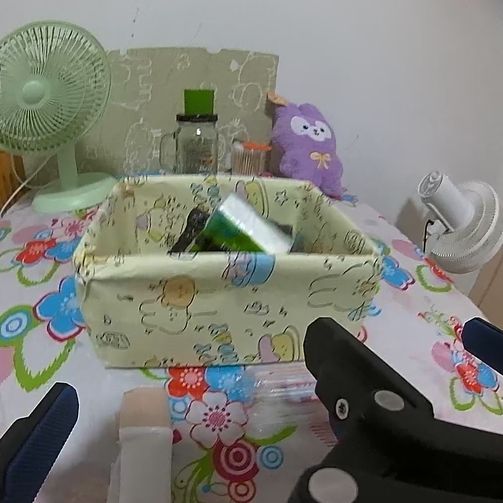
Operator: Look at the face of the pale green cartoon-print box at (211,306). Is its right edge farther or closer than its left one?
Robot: farther
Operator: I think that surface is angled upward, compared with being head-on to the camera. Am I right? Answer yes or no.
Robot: no
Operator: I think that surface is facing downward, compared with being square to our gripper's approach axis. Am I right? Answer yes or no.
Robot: yes
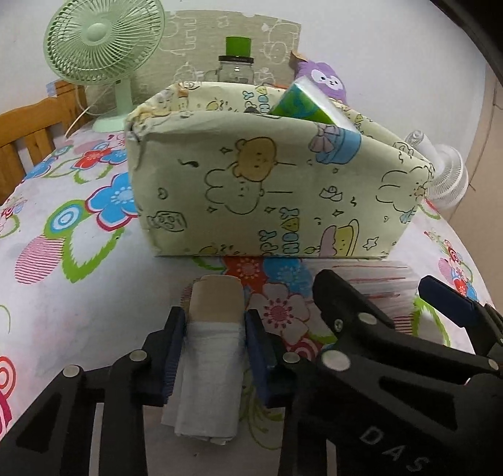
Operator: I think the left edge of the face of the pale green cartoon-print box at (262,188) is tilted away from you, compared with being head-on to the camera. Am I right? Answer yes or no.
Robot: no
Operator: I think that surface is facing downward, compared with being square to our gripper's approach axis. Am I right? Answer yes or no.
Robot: yes
